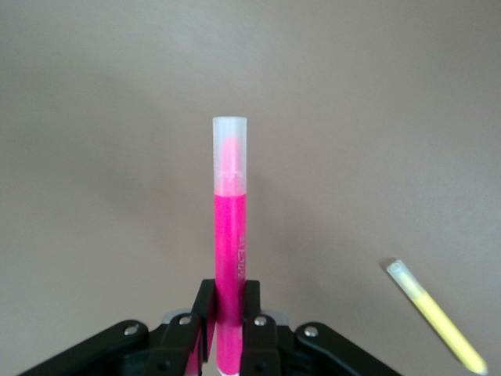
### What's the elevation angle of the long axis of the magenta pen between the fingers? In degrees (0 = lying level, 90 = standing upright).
5°

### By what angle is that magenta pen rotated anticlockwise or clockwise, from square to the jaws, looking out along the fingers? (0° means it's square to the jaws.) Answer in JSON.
{"direction": "clockwise", "degrees": 1}

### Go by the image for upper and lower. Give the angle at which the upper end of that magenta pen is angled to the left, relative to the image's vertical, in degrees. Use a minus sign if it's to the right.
0

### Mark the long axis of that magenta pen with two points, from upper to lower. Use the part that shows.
<229, 116> and <231, 375>

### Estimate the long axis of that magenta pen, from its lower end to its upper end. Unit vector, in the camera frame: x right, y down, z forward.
[0.00, -1.00, -0.05]

